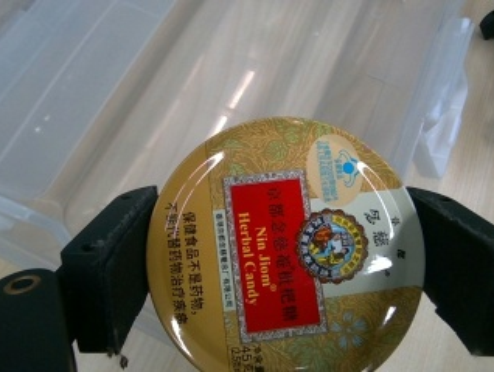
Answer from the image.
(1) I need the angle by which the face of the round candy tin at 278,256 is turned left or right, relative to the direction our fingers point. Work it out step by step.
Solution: Normal (right, down, forward): x=0.01, y=-0.13, z=-0.99
Fingers: x=0.01, y=-0.30, z=0.95
Result: Right by 1 degree.
